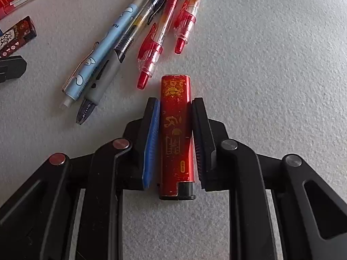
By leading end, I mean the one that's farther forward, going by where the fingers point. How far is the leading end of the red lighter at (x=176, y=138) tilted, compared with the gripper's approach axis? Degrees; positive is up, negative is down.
44
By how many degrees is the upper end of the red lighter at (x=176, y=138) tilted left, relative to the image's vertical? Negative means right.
2
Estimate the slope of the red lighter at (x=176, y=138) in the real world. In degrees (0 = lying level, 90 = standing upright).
1 degree.
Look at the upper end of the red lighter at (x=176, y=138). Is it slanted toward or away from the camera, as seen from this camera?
Away.
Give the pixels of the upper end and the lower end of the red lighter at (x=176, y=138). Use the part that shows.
(x=174, y=74) and (x=178, y=200)
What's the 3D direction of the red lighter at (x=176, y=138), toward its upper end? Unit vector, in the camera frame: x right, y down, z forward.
x=-0.02, y=-0.99, z=0.17
